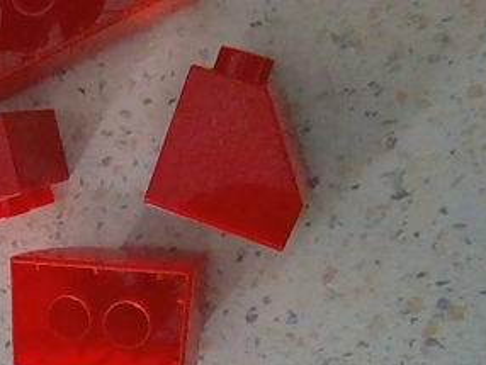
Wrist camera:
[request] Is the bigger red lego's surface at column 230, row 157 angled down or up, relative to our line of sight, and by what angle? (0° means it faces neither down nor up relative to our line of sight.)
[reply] down by 2°
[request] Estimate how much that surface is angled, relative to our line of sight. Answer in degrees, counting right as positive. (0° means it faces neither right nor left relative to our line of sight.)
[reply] -7
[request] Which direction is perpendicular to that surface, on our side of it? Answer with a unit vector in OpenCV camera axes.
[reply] (-0.11, 0.06, -0.99)
